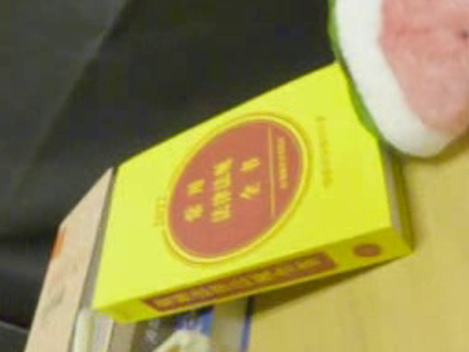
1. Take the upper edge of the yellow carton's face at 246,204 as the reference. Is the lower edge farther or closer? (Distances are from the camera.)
Closer
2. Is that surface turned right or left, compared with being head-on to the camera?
Left
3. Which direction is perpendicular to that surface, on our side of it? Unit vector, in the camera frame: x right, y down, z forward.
[-0.61, -0.51, -0.61]
